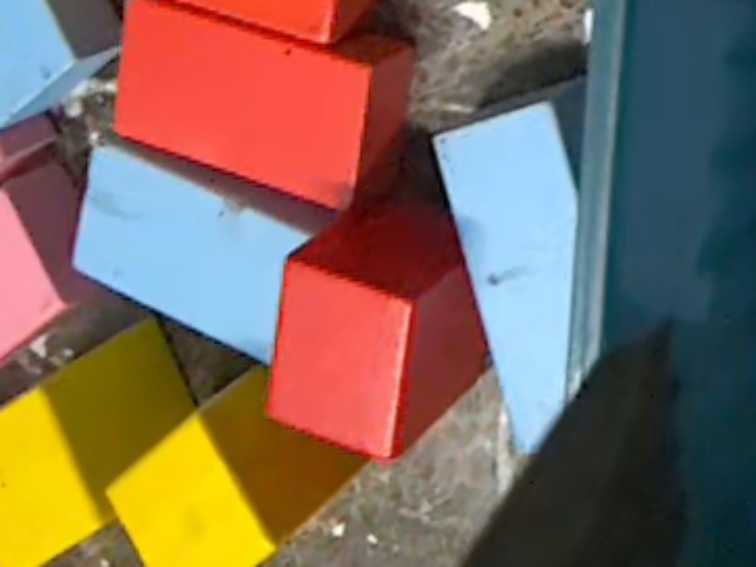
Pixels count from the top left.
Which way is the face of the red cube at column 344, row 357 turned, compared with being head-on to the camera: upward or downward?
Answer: down
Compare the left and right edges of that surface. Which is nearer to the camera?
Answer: right
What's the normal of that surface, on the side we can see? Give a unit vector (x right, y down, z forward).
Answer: x=-0.55, y=0.37, z=-0.75
